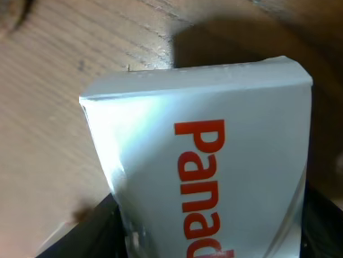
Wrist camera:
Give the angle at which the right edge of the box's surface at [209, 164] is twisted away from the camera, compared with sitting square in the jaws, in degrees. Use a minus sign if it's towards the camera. 3
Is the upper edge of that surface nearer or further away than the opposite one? nearer
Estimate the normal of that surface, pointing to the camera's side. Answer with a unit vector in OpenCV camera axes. x=-0.06, y=0.40, z=-0.92
